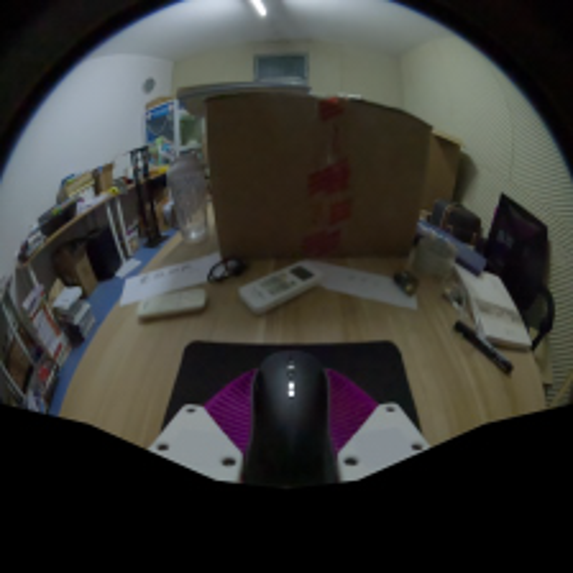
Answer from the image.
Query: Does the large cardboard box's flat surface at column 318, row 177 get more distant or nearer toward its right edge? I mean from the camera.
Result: more distant
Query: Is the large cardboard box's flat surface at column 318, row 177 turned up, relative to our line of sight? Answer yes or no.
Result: no
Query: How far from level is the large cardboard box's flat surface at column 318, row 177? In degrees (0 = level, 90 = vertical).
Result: 89°
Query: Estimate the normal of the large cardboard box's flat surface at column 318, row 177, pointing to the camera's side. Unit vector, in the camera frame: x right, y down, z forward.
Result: (0.10, 0.61, -0.79)
